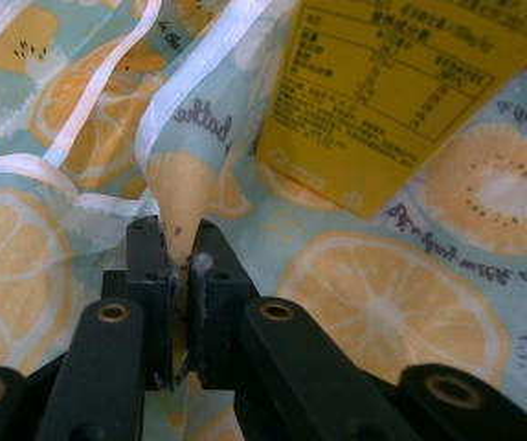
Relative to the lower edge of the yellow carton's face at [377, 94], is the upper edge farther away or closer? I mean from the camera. Closer.
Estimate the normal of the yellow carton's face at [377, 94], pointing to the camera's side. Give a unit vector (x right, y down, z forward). x=-0.46, y=0.74, z=-0.49
